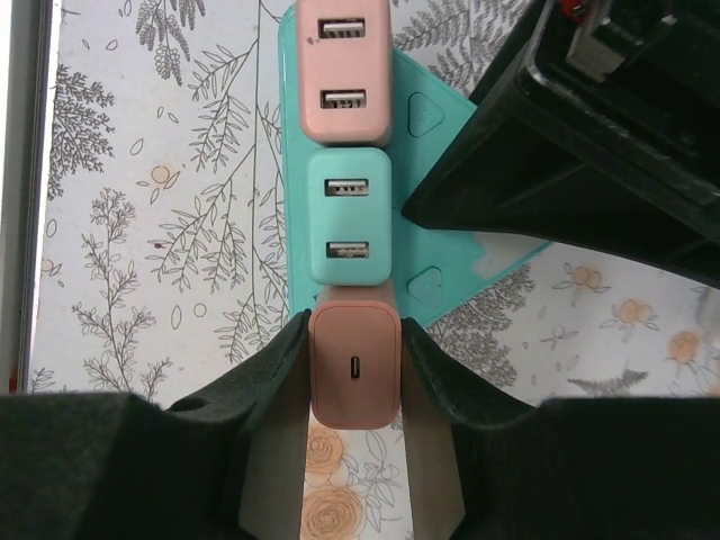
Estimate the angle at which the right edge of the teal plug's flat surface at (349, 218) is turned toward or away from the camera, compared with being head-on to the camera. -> Toward by 4°
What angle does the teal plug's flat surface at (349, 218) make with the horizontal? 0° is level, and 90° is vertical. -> 11°
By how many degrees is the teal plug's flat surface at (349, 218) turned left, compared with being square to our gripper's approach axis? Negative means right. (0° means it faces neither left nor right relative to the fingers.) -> 2
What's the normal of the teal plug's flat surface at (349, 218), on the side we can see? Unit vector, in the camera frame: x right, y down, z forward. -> (-0.04, 0.25, -0.97)
